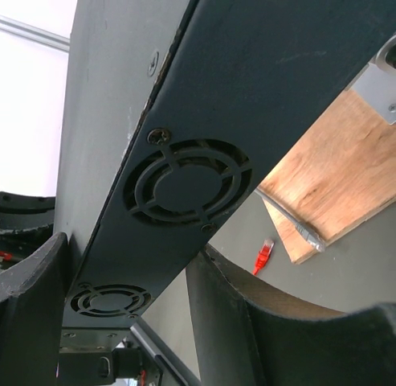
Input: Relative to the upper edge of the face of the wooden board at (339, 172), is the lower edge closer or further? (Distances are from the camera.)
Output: Closer.
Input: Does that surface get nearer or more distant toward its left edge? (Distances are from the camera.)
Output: More distant.
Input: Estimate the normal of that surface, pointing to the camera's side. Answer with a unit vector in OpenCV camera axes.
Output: x=-0.83, y=-0.17, z=-0.53
